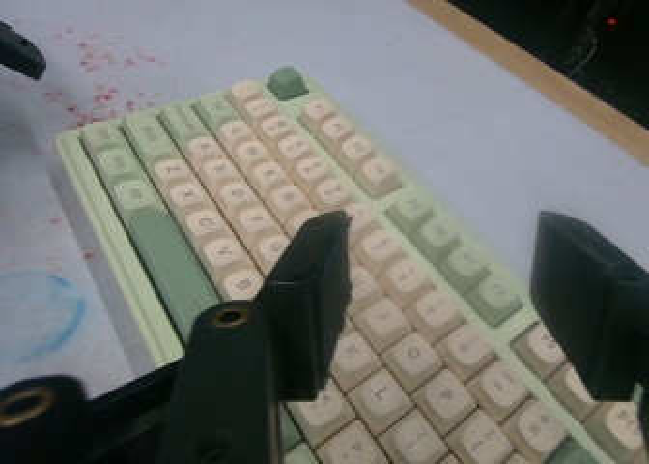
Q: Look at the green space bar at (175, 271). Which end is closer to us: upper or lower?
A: the lower end
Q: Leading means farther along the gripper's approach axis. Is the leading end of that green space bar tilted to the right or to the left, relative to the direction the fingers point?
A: to the left
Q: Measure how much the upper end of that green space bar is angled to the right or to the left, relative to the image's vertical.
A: 26 deg to the left
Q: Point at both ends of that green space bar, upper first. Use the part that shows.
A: (145, 210) and (204, 330)
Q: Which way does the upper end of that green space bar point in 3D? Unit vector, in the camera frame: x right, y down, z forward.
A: (-0.50, -0.67, 0.54)
